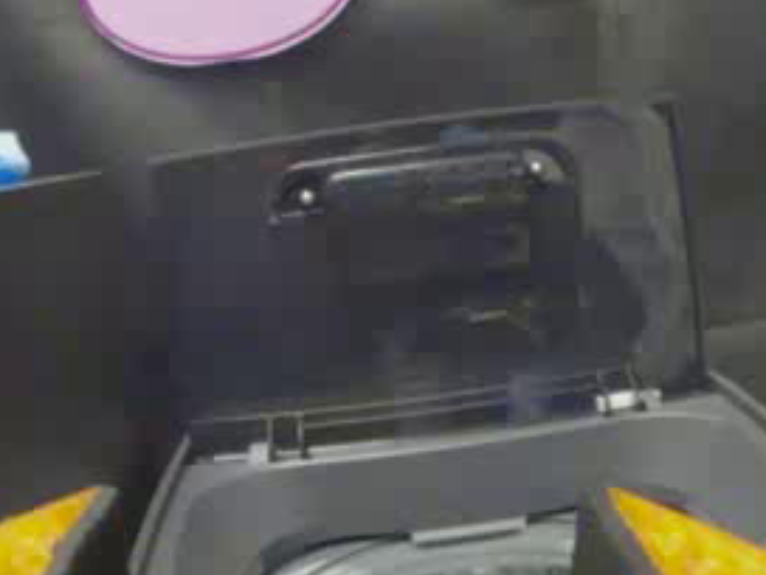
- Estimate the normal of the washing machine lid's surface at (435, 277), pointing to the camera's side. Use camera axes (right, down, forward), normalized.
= (0.02, 0.22, -0.98)
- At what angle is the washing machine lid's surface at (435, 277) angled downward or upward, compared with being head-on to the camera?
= Downward by 12 degrees.
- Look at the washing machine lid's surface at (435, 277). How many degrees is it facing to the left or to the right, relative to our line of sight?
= To the right by 5 degrees.
